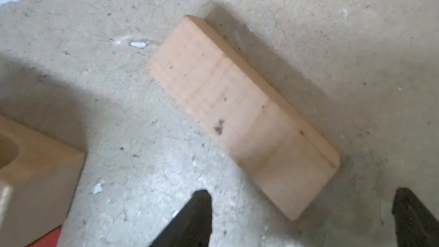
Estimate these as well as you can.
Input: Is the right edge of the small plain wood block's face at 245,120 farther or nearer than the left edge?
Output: Nearer.
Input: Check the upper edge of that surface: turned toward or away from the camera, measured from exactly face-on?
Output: Toward the camera.
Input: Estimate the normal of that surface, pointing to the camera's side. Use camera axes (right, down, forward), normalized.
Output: x=-0.37, y=0.19, z=-0.91
